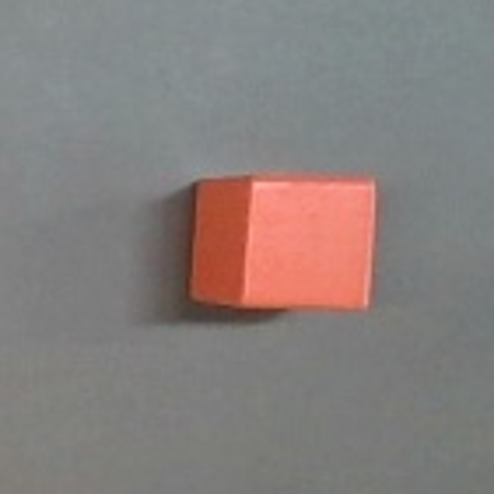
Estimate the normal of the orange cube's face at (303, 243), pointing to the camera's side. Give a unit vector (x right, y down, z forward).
[0.42, -0.04, -0.90]
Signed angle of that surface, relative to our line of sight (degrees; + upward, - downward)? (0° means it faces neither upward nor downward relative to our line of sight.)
3
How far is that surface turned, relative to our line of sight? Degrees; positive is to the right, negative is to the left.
27
